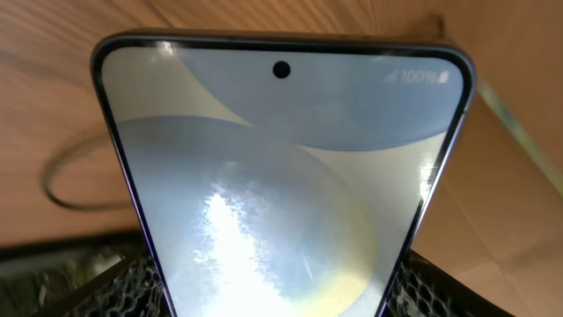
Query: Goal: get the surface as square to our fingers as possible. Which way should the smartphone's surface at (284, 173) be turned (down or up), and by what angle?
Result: Turn it 3 degrees up
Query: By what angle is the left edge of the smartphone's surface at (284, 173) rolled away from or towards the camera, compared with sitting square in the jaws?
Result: 2 degrees away
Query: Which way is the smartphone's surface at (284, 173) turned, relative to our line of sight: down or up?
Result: Down
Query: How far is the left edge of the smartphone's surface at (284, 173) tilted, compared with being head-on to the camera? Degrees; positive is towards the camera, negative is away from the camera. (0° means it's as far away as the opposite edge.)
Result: -2
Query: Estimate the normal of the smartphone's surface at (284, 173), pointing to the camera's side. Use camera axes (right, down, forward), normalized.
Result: x=-0.04, y=0.49, z=-0.87
